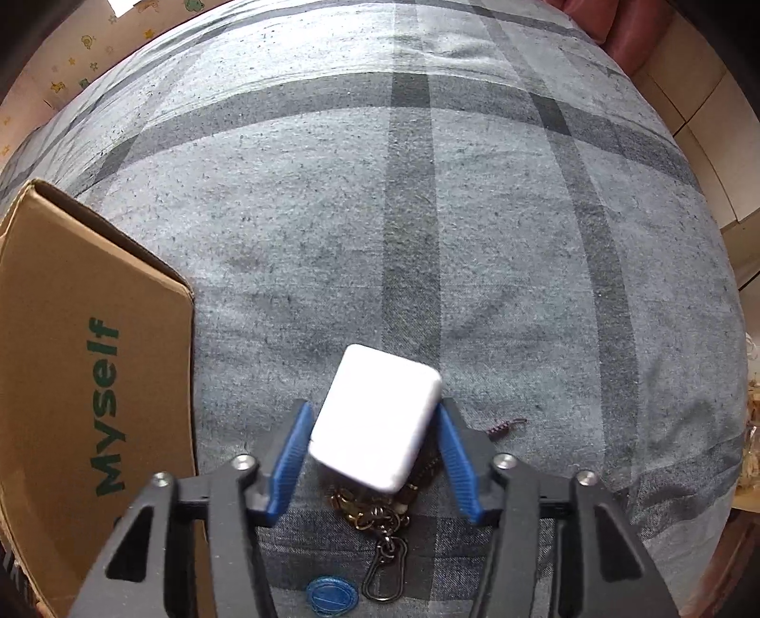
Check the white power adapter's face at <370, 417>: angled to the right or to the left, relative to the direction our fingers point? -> left
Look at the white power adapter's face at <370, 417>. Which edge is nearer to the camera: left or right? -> right
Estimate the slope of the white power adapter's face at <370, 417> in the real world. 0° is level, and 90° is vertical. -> 14 deg
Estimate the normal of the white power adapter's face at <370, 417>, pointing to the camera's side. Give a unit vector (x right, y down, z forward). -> [-0.19, -0.42, -0.89]
